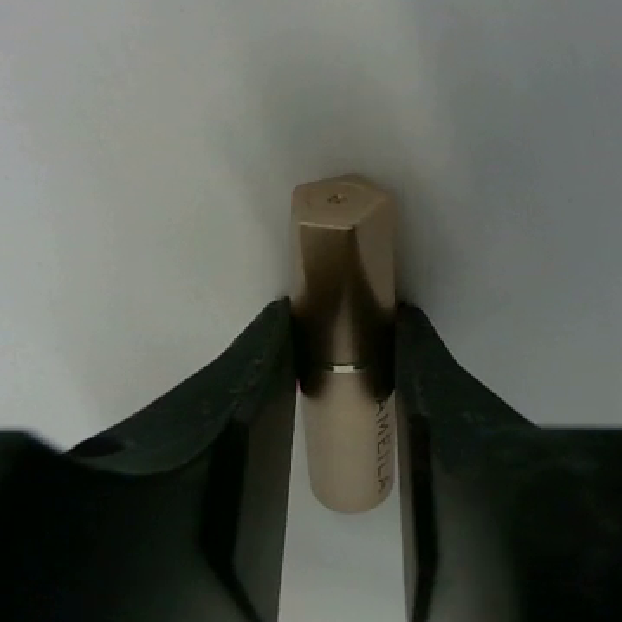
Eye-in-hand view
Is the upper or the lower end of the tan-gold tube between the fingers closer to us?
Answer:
The upper end.
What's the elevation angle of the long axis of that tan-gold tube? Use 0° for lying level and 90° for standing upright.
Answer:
6°.
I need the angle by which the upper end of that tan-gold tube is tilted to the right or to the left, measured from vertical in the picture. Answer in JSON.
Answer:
{"direction": "left", "degrees": 1}
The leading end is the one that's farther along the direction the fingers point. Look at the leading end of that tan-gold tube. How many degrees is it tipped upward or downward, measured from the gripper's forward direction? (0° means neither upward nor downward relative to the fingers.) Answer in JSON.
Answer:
{"direction": "up", "degrees": 68}
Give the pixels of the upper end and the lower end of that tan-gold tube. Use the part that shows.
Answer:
(341, 175) and (349, 512)
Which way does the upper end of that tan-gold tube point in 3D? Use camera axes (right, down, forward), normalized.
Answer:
(-0.05, -0.83, -0.56)
